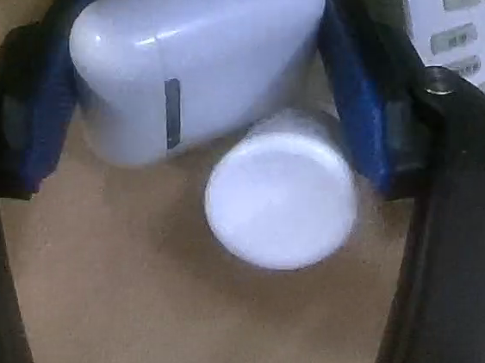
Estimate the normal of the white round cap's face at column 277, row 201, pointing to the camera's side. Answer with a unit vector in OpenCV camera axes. (-0.15, 0.32, -0.93)
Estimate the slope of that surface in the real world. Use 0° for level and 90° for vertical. 19°
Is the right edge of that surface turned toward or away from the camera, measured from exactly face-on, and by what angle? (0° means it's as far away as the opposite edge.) Toward by 5°
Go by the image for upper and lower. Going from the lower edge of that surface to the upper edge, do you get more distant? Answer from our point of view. No
